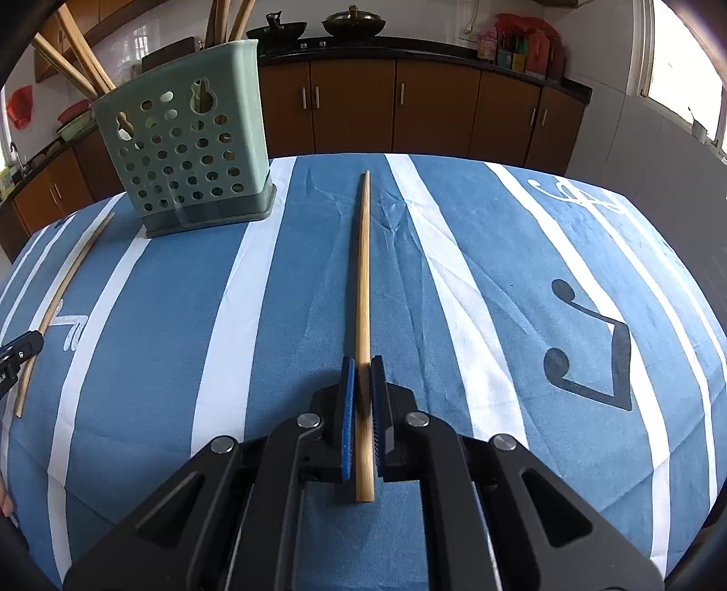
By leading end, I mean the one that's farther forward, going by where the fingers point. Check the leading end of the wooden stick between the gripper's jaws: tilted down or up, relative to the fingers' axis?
Up.

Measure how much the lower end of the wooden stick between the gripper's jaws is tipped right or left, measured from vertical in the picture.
0°.

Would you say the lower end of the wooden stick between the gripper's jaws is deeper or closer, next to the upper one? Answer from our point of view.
Closer.

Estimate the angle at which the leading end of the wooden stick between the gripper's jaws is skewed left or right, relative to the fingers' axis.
0°.

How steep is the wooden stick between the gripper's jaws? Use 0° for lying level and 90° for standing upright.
2°.

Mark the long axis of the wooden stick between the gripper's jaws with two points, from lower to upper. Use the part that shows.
column 362, row 502 and column 364, row 170

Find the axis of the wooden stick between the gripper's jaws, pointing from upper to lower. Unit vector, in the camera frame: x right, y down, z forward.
x=0.00, y=0.75, z=-0.67

